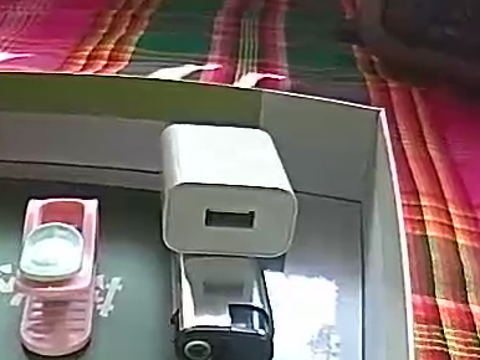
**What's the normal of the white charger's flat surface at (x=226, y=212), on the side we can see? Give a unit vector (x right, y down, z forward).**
(0.13, 0.39, -0.91)

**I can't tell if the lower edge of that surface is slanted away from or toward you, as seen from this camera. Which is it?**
away from me

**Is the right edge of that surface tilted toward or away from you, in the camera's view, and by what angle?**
away from me by 7 degrees

